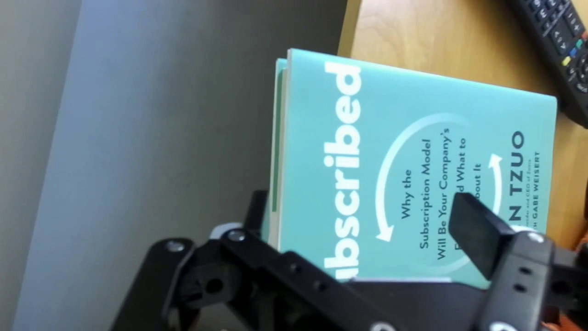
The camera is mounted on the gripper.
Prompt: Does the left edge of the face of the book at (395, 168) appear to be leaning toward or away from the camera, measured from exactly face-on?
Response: Toward the camera.

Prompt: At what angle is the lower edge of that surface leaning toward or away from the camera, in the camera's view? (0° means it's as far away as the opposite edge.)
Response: Away from the camera by 4°.

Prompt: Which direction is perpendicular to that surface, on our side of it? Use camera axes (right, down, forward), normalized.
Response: [0.35, 0.05, -0.93]

